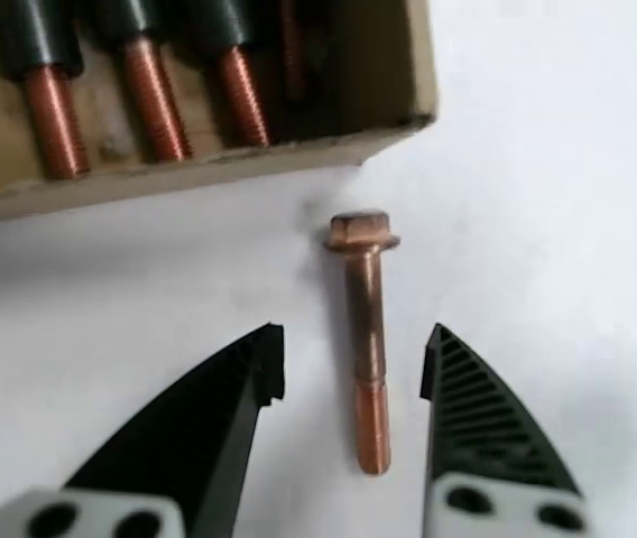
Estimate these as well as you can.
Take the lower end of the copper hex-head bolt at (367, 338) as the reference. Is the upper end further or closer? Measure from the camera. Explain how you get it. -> Ends: upper (360, 213); lower (376, 474)
Axis, lower to upper (right, down, forward): (-0.08, -0.98, -0.19)
Result: closer
